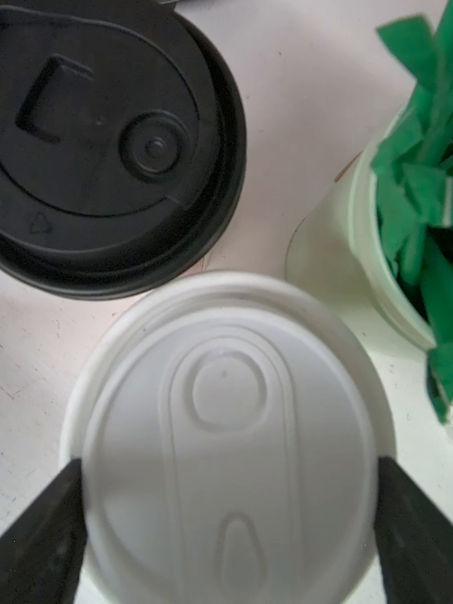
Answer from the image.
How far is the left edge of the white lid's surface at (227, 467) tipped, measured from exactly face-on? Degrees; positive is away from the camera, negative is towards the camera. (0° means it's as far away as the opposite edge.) 0
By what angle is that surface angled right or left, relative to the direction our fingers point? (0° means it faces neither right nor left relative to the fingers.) 2 degrees right
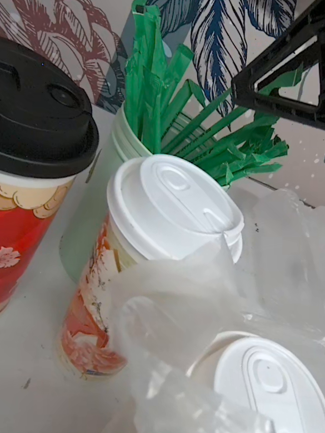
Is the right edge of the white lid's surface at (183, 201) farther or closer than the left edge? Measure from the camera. Farther
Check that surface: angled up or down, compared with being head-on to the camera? Up
